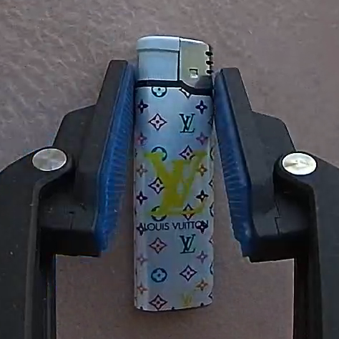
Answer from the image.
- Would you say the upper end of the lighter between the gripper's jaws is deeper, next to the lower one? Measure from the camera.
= No.
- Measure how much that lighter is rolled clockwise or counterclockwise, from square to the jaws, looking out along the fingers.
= 0°.
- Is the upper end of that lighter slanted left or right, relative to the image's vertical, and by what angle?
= 0°.
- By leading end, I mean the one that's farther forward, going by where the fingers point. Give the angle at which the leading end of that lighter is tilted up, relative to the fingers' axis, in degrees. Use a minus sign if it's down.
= 55
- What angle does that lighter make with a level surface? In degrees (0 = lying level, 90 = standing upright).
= 6°.
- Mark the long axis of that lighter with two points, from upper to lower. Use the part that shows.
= [174, 35] and [174, 311]
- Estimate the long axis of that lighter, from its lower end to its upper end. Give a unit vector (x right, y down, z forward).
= [0.00, -0.99, -0.13]
